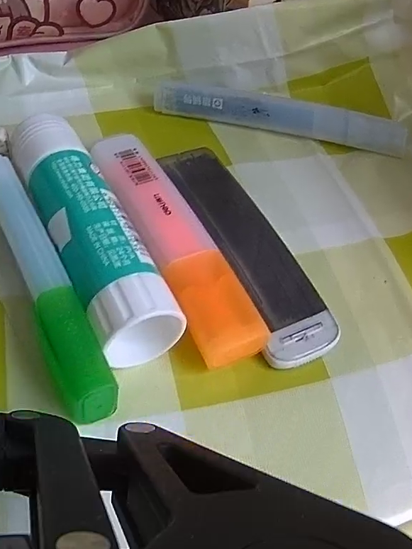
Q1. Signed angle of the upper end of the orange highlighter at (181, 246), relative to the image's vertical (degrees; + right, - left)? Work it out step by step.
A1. Ends: upper (108, 135); lower (246, 360)
Result: -32

